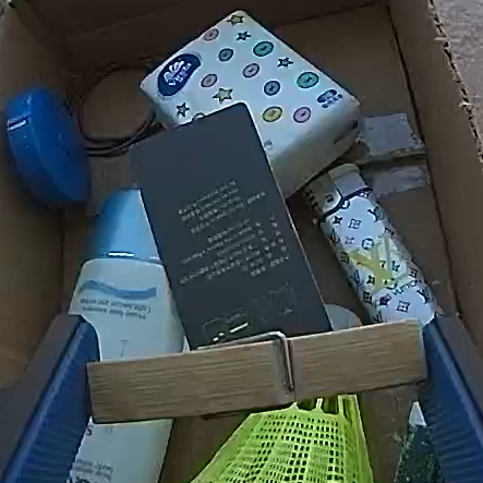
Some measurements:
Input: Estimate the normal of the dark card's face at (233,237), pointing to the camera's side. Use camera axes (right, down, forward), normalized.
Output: [-0.41, -0.20, -0.89]
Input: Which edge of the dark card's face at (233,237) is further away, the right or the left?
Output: the left edge
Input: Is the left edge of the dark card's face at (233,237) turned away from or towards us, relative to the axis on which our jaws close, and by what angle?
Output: away from us by 23°
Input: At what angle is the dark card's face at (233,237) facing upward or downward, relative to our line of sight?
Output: upward by 13°
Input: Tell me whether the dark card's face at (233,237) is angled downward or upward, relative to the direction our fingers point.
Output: upward
